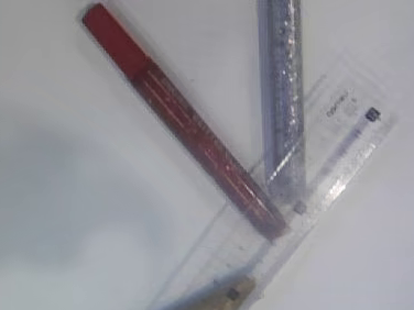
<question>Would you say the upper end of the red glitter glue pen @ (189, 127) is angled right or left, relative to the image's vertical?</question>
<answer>left</answer>
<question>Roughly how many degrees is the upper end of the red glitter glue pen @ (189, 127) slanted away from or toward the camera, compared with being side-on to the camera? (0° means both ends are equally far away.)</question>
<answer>toward by 2 degrees</answer>
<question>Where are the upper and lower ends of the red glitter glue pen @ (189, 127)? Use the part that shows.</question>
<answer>(90, 9) and (279, 235)</answer>
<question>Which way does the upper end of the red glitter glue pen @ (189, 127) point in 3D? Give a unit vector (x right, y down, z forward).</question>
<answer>x=-0.65, y=-0.76, z=-0.08</answer>
